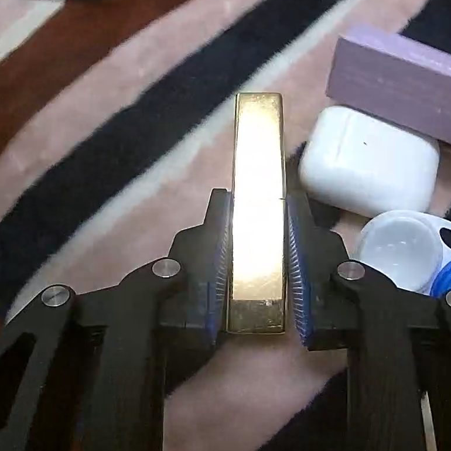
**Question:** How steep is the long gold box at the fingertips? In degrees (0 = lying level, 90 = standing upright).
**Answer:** 5°

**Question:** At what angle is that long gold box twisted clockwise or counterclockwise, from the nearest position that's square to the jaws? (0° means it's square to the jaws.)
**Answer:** 1° CW

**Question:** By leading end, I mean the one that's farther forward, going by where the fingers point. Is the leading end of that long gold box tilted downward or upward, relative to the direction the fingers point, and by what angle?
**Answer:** 47° up

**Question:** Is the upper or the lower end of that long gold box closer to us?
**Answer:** lower

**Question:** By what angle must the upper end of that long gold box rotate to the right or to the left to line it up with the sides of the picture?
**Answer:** 0°

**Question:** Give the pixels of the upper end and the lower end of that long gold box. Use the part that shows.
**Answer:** <258, 92> and <257, 335>

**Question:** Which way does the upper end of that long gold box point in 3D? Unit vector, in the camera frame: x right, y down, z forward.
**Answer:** x=0.04, y=-0.98, z=0.18

